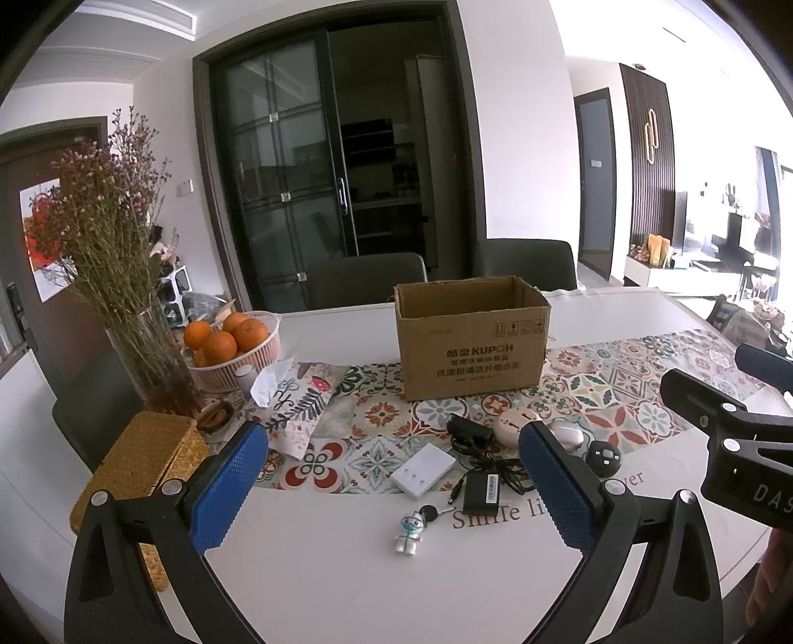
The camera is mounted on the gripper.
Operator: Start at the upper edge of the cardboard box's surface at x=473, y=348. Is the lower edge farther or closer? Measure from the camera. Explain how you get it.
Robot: Normal (right, down, forward): (-0.01, 0.47, -0.88)
Result: farther
